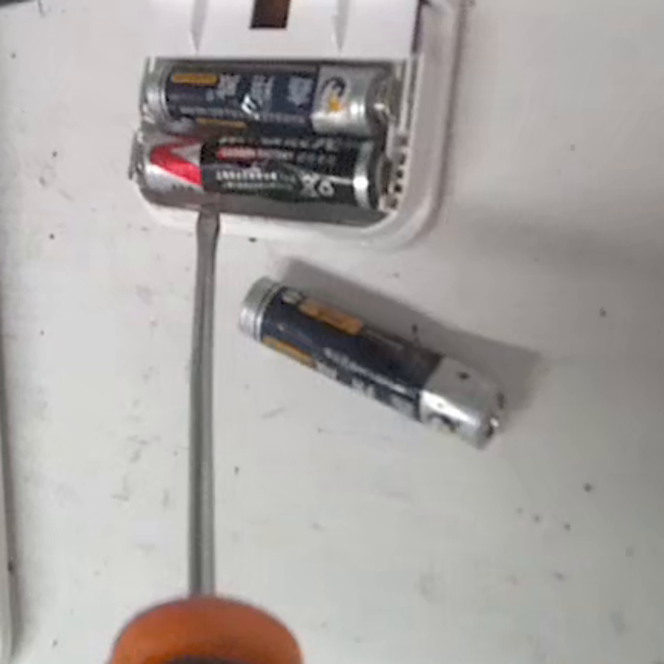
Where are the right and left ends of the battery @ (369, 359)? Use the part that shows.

(500, 420) and (245, 302)

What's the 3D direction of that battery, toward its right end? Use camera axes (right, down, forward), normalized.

[0.86, 0.36, -0.36]

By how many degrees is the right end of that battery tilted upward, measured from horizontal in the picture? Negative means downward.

-25

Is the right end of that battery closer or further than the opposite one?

closer

